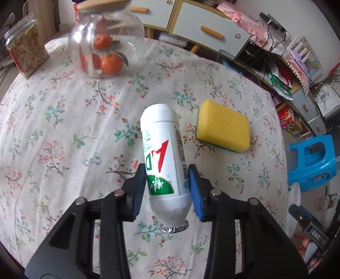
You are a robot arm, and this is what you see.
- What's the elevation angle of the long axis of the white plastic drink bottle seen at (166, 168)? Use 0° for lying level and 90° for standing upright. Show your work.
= Ends: upper (158, 103); lower (175, 232)
Axis, lower to upper (right, down, forward): (-0.14, -0.94, 0.31)
Up: (0.27, -0.32, -0.91)
Result: 1°.
